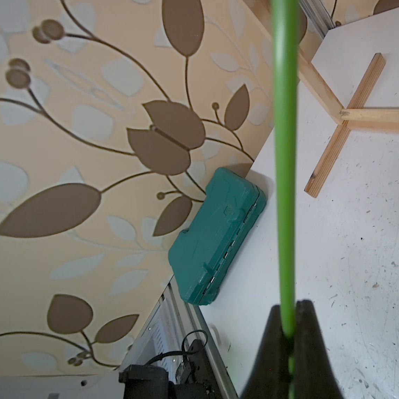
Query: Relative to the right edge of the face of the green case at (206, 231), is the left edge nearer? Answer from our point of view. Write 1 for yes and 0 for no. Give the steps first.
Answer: Normal (right, down, forward): [-0.83, -0.40, -0.40]
Result: 0
